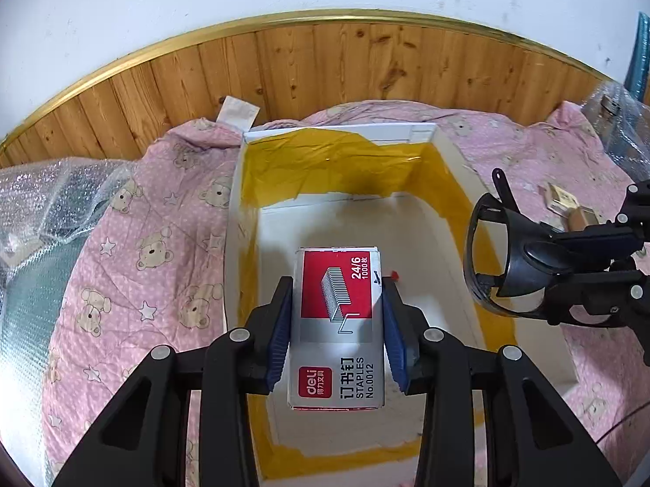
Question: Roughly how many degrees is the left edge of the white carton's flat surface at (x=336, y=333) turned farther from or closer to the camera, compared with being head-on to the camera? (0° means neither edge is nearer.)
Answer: 0°.

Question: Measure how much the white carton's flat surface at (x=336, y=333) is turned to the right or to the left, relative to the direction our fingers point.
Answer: 2° left.

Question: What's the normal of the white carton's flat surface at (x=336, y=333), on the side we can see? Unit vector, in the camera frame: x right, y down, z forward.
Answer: (-0.05, -0.40, -0.91)

